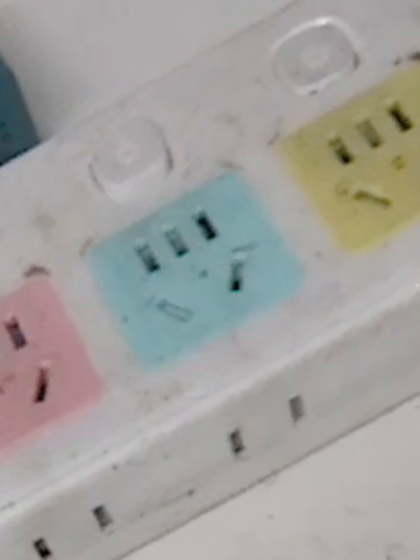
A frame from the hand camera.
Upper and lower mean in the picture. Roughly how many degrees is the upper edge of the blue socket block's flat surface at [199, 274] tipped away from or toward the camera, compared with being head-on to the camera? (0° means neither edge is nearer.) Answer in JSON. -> {"direction": "away", "degrees": 44}
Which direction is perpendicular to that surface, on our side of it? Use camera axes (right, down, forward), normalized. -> [-0.21, -0.67, -0.71]
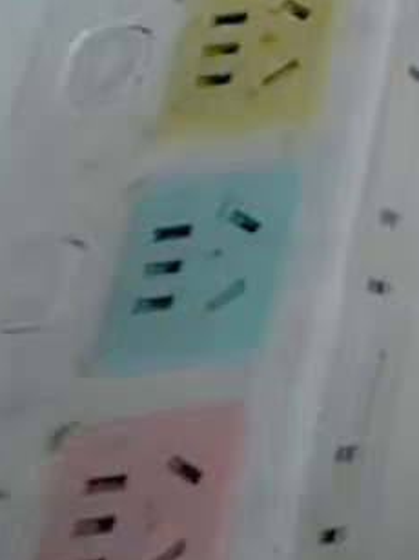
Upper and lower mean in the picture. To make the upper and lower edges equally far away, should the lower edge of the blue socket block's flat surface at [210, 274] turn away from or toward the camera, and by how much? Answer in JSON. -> {"turn": "away", "degrees": 13}
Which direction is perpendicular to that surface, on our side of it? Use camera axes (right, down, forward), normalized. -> [-0.56, -0.18, -0.81]
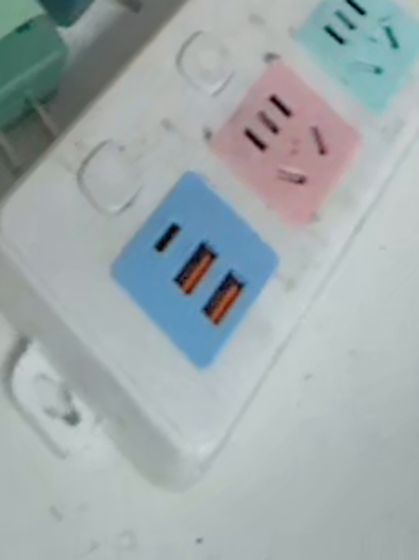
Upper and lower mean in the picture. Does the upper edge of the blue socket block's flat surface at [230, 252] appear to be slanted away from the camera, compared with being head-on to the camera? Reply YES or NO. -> YES
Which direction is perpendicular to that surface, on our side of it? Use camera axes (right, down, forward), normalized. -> [0.24, -0.35, -0.91]
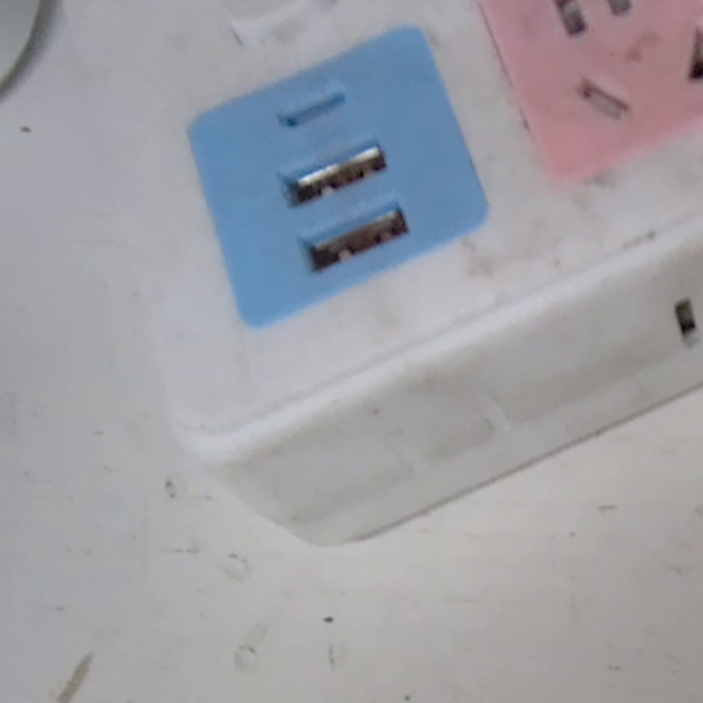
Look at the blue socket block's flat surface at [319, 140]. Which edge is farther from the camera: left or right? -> Left
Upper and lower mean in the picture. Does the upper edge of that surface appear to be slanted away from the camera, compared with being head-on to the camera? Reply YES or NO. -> YES
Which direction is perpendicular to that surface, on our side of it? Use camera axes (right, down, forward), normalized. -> [-0.46, -0.53, -0.71]
